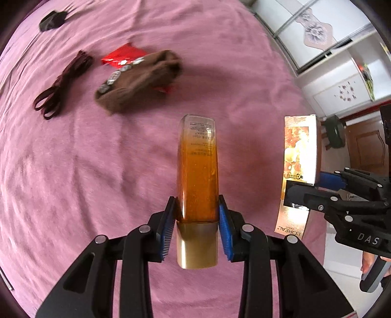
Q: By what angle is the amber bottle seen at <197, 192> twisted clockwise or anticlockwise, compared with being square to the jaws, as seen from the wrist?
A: 0 deg
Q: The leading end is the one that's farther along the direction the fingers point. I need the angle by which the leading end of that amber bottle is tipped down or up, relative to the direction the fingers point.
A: 61 deg up
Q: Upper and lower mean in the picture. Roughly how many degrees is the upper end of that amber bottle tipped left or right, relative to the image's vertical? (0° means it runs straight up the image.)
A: 0 deg
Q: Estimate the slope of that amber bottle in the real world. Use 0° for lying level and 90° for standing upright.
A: 6 deg
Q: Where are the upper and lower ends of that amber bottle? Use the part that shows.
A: <198, 114> and <197, 268>
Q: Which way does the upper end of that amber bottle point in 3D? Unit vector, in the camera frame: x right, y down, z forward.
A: [0.01, -0.96, 0.27]
